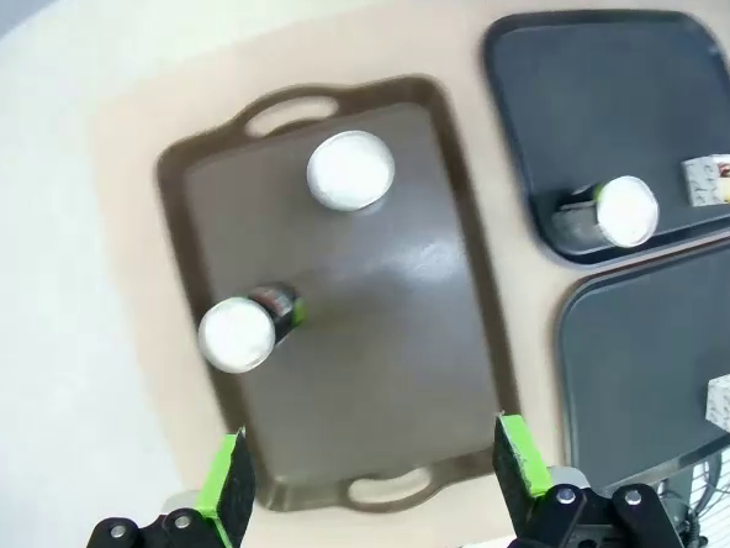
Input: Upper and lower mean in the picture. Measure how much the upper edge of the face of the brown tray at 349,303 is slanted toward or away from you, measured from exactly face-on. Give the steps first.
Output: Normal (right, down, forward): (-0.03, 0.08, -1.00)
Result: 9 degrees toward
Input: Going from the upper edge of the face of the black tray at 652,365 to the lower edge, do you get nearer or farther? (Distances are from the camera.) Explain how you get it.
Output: Normal (right, down, forward): (-0.03, 0.08, -1.00)
Result: farther
